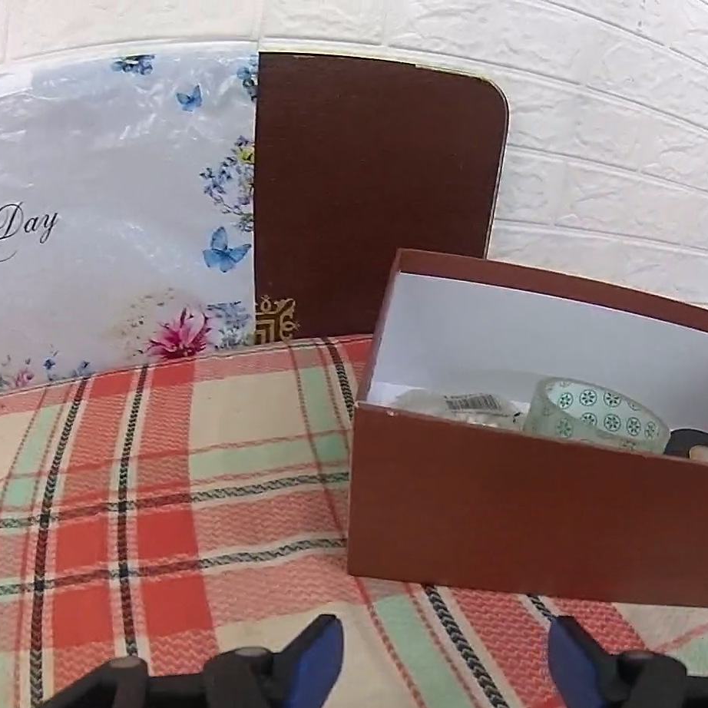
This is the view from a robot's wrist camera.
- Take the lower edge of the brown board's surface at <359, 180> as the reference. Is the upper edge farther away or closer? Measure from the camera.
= closer
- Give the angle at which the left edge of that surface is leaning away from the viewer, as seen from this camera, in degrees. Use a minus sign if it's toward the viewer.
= -16
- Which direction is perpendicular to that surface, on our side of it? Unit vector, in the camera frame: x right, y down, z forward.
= x=0.27, y=0.41, z=-0.87
